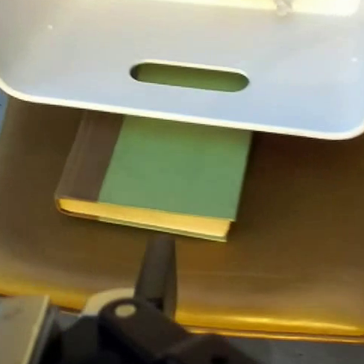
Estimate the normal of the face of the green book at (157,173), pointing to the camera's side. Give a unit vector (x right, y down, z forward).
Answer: [-0.11, -0.47, -0.88]
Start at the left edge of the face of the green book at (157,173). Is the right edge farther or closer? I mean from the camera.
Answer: Closer.
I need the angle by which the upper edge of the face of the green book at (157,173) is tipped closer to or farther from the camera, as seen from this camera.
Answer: Farther from the camera by 29 deg.
